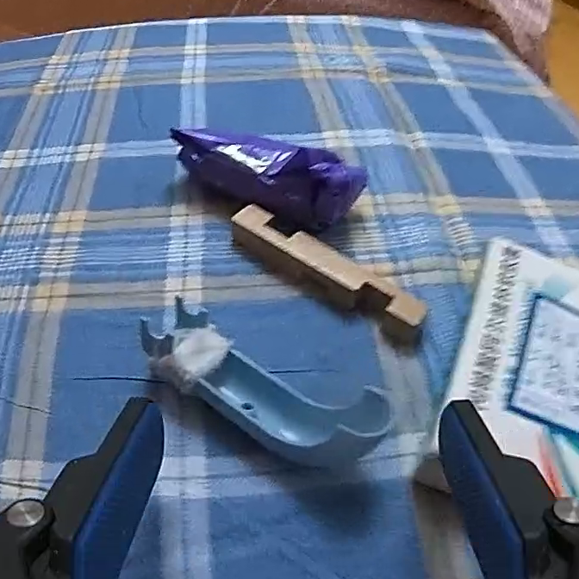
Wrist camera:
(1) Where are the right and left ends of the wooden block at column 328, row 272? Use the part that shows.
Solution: column 426, row 323 and column 230, row 222
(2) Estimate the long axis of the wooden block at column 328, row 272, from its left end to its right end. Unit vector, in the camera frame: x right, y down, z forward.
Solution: (0.84, 0.45, -0.31)
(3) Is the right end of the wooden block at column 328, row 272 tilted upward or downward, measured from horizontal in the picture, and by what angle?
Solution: down by 27 deg
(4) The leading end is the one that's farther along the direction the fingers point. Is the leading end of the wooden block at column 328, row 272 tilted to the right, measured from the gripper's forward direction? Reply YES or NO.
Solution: NO
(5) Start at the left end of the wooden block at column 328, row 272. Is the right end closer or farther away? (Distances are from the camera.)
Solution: closer
